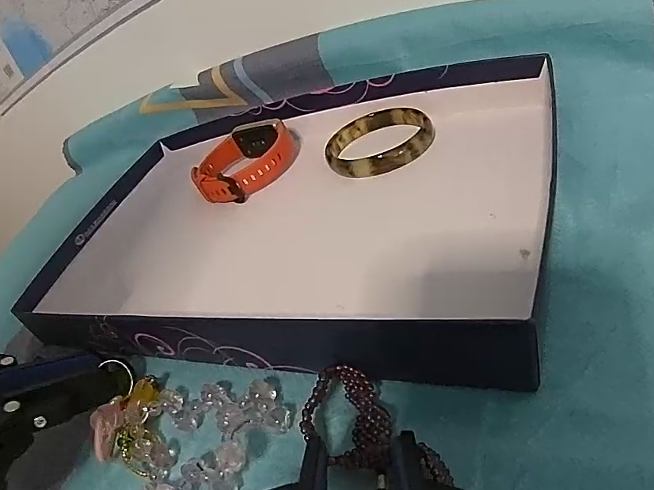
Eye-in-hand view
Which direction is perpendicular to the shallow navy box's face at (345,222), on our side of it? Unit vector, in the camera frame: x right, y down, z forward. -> x=-0.39, y=-0.72, z=-0.58
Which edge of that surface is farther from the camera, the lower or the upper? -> upper
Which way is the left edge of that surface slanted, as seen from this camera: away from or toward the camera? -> away
